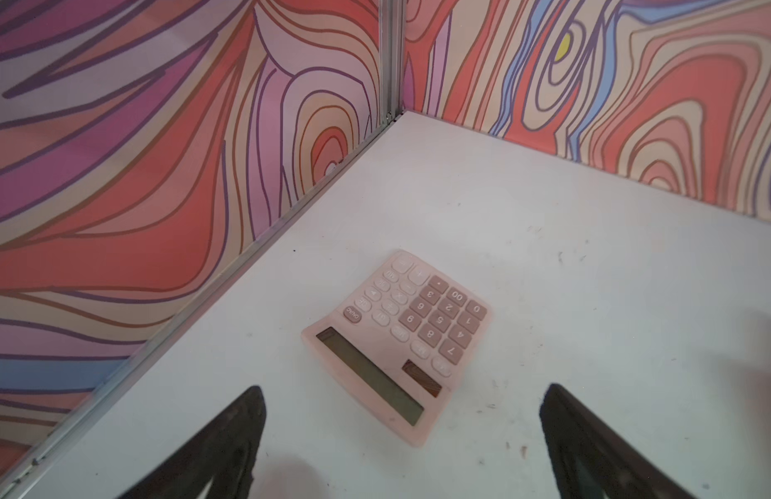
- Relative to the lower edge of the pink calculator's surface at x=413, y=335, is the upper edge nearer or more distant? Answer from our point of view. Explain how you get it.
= Normal (right, down, forward): x=0.10, y=-0.70, z=-0.71
Result: More distant.
